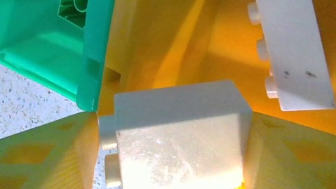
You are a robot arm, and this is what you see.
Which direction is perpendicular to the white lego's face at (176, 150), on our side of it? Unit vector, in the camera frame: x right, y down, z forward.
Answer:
(0.07, 0.56, -0.83)
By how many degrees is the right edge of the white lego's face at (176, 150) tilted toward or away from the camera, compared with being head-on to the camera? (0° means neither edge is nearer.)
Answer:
Away by 7°.
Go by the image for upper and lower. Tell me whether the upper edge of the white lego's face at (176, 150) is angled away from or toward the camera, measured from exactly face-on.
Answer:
Toward.
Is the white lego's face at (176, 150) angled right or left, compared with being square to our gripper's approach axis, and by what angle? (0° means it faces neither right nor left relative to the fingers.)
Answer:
Right by 3°.
